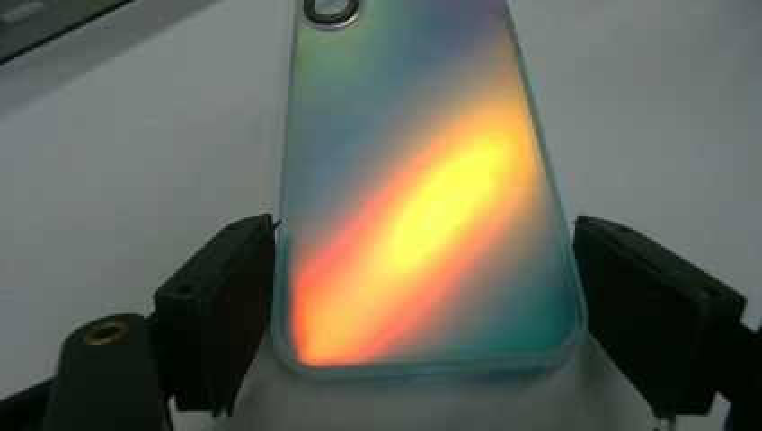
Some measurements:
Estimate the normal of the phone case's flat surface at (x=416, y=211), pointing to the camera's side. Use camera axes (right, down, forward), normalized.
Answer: [-0.01, -0.43, -0.90]
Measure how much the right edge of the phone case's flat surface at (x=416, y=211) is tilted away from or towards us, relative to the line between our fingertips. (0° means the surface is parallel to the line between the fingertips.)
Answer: 0°
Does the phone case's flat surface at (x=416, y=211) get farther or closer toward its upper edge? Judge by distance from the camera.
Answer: farther
